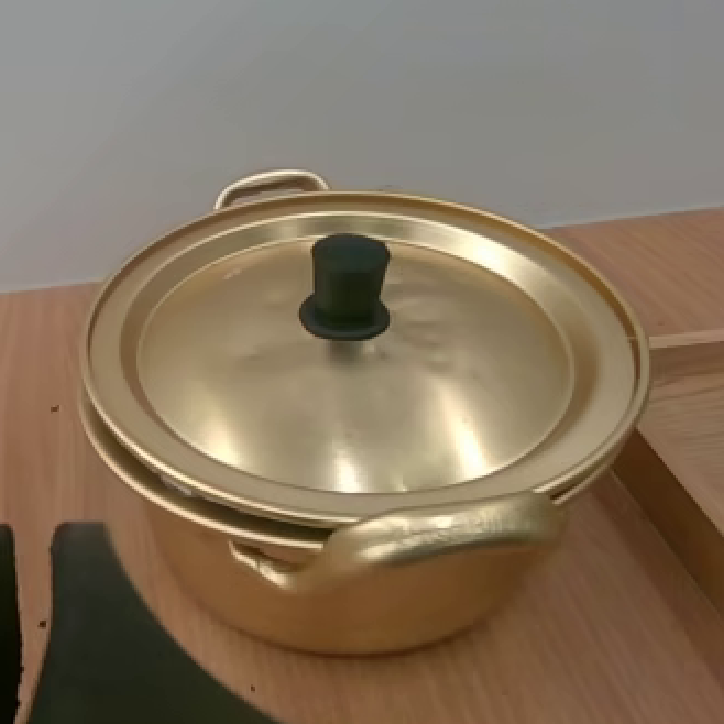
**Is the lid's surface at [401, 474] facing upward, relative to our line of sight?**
yes

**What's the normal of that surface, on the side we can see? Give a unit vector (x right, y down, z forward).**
(0.04, -0.80, -0.59)

